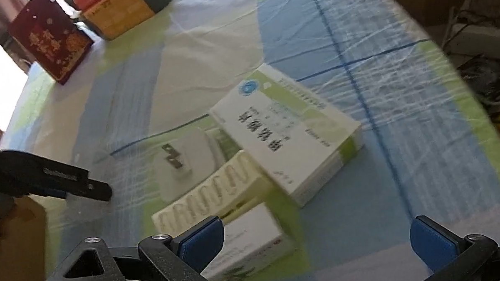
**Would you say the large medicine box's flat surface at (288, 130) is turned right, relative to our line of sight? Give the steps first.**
Normal (right, down, forward): [-0.39, -0.52, -0.76]
Result: no

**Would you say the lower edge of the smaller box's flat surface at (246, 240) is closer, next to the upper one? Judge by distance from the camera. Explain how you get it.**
Normal (right, down, forward): [-0.36, -0.47, -0.80]
Result: yes

